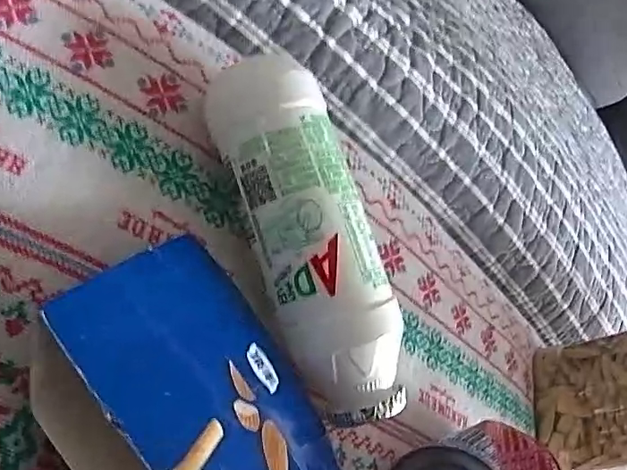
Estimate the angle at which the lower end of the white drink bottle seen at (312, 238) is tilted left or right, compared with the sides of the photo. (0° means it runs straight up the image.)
Right by 18°.

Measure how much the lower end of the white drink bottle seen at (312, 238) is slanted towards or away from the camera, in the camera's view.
Towards the camera by 5°.

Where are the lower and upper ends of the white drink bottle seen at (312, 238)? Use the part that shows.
(367, 424) and (246, 57)

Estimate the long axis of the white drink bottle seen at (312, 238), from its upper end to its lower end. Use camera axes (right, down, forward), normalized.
x=0.30, y=0.95, z=-0.08

